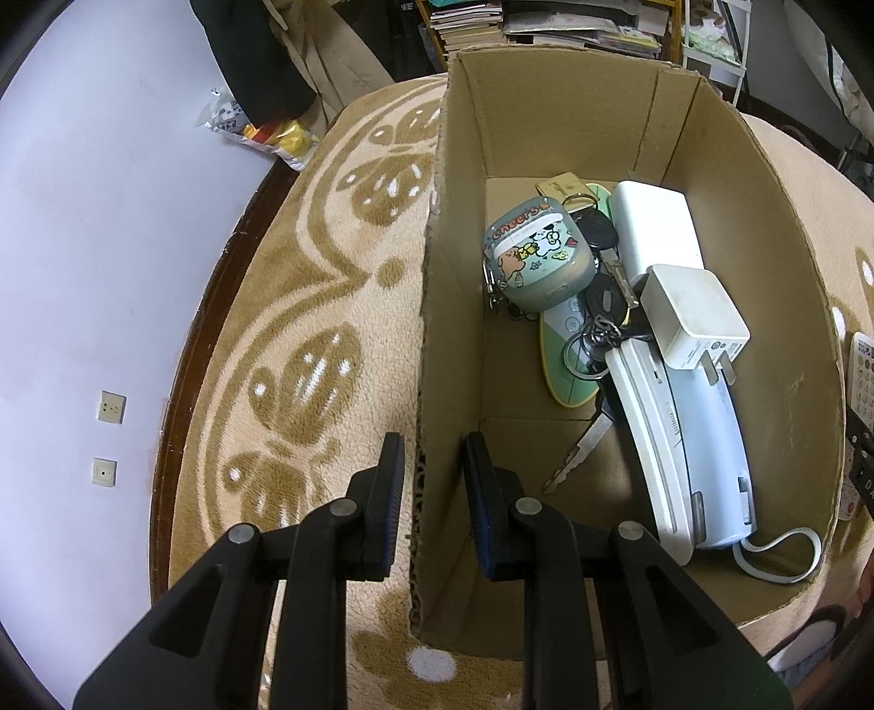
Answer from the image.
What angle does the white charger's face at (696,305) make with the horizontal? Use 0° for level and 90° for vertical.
23°

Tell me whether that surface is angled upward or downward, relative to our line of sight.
up

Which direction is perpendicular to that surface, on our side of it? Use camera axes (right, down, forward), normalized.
[-0.15, -0.63, -0.76]

